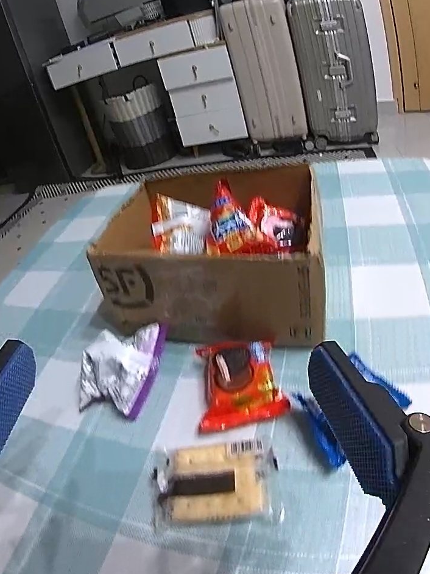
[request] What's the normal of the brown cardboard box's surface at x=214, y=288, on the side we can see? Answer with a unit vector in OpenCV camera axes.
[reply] (-0.26, 0.66, -0.70)
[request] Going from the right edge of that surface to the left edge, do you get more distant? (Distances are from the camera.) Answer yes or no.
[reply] Yes.
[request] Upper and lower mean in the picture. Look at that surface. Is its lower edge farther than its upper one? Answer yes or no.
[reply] Yes.
